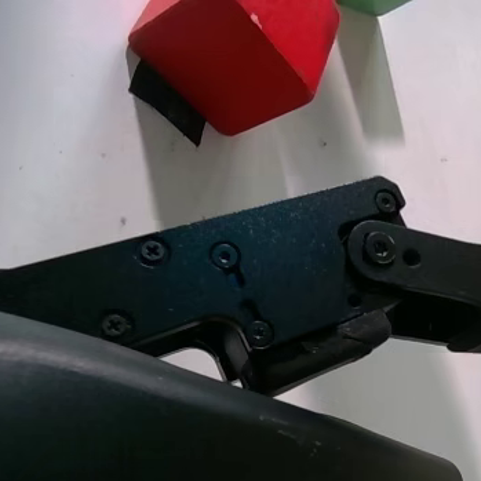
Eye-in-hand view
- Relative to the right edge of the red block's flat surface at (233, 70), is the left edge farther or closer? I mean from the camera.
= Farther
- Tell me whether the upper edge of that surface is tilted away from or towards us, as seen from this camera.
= Towards
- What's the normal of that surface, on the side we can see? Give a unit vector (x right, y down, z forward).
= [-0.24, 0.82, -0.52]
